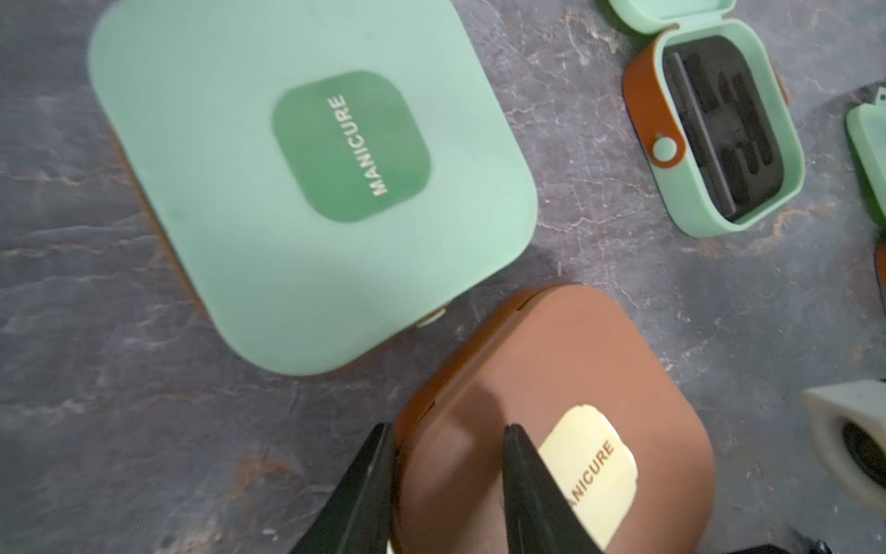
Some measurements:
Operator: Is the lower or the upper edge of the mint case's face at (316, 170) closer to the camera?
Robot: the lower edge
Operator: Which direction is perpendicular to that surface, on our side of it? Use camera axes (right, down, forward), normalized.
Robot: [0.33, -0.11, -0.94]
